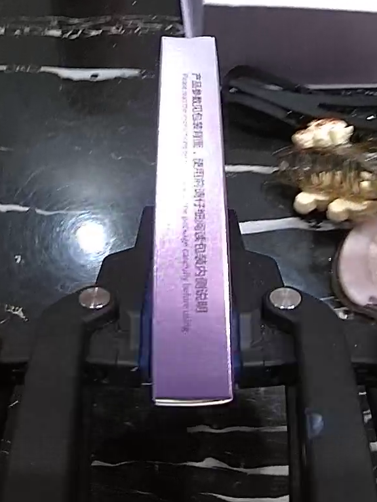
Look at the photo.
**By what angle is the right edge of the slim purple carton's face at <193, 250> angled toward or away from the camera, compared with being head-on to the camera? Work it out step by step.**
Normal (right, down, forward): x=0.00, y=-0.25, z=-0.97
Result: 0°

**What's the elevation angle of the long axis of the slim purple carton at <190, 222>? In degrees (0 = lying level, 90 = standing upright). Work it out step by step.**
Ends: upper <189, 37>; lower <190, 406>
Axis, lower to upper (right, down, forward): x=0.00, y=-0.97, z=0.25
Up: x=0.03, y=-0.31, z=-0.95
Result: 4°

